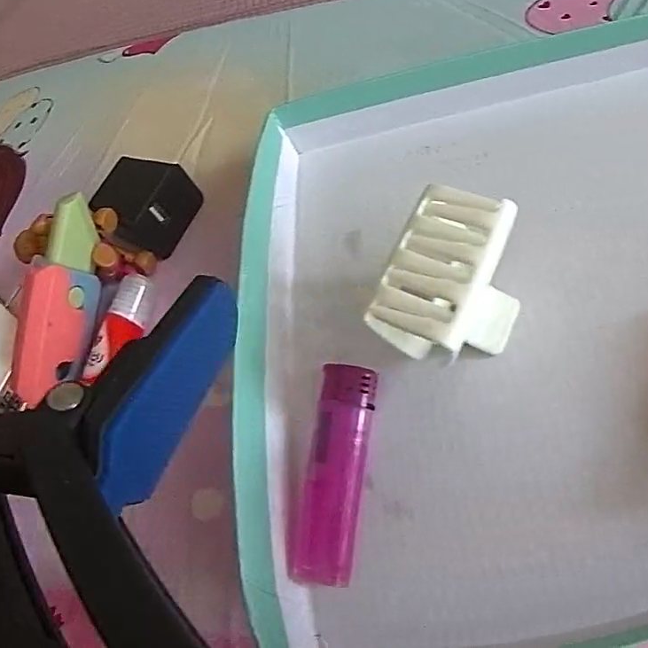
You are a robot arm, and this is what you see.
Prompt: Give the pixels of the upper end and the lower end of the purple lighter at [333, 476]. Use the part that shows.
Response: [353, 365] and [316, 586]

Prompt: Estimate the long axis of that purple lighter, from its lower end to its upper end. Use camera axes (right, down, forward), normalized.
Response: x=0.22, y=-0.93, z=0.28

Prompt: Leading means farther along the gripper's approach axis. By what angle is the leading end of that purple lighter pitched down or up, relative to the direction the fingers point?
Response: up by 35 deg

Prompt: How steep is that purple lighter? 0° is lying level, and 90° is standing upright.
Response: 3 deg

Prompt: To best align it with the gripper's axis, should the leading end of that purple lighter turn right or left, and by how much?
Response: turn it left by 7 deg

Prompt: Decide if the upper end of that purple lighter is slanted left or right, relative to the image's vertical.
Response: right

